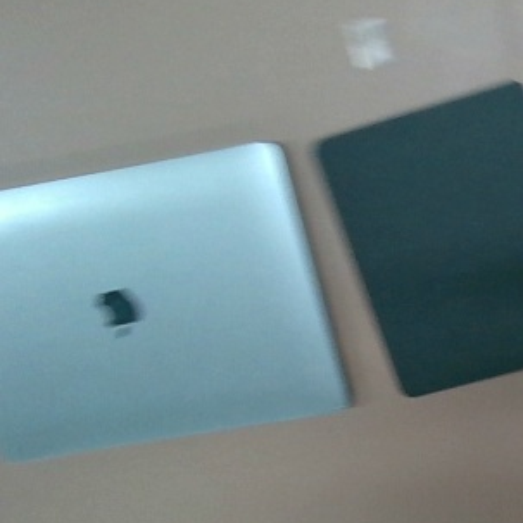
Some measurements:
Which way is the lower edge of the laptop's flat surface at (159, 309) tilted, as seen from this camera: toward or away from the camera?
away from the camera
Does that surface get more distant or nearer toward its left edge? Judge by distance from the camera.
more distant
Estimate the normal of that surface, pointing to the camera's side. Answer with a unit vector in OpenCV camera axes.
[-0.42, 0.22, -0.88]
